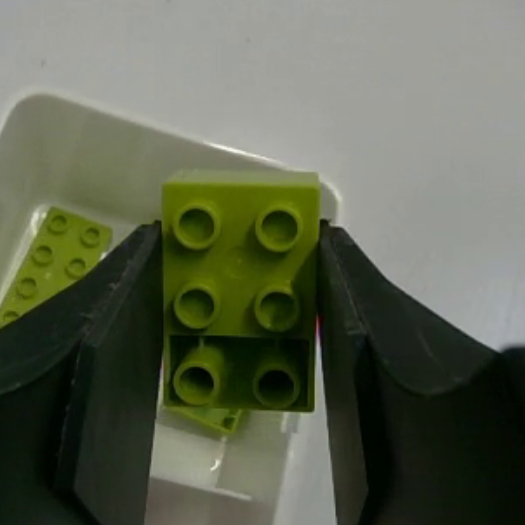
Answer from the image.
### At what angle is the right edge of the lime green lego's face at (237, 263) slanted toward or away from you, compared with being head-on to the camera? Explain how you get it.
Normal (right, down, forward): (-0.04, 0.21, -0.98)
Result: 4 deg toward.

